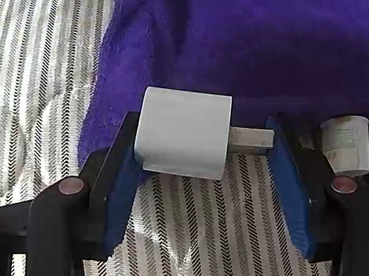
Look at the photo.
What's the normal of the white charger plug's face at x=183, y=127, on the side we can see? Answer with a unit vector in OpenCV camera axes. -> [-0.05, -0.25, -0.97]
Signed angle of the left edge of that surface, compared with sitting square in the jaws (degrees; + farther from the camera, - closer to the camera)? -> 0
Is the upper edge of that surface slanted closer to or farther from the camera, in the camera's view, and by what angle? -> farther from the camera by 16 degrees
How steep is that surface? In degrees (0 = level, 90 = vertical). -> 9 degrees
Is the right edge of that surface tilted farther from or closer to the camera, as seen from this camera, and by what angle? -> closer to the camera by 3 degrees
